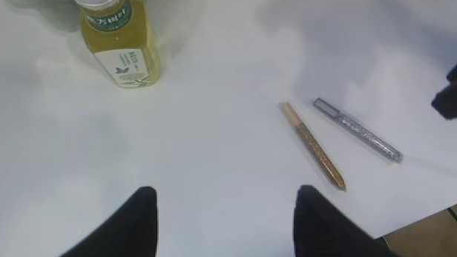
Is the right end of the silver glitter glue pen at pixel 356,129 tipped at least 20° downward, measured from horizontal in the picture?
yes
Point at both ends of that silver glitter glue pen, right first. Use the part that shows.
401,161 and 315,100
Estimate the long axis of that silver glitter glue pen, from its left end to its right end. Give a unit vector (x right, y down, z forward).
x=0.80, y=0.59, z=-0.06
